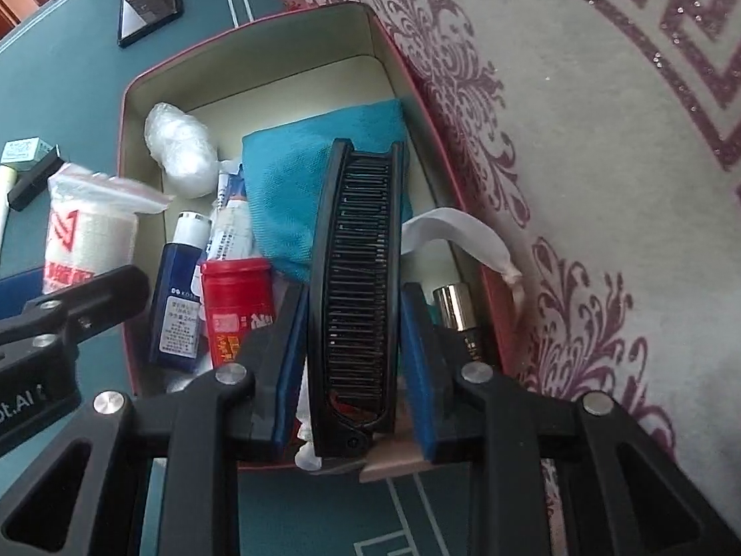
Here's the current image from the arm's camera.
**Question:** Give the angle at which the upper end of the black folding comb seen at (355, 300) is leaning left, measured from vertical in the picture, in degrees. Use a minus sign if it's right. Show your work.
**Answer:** Ends: upper (357, 139); lower (352, 459)
Result: -1

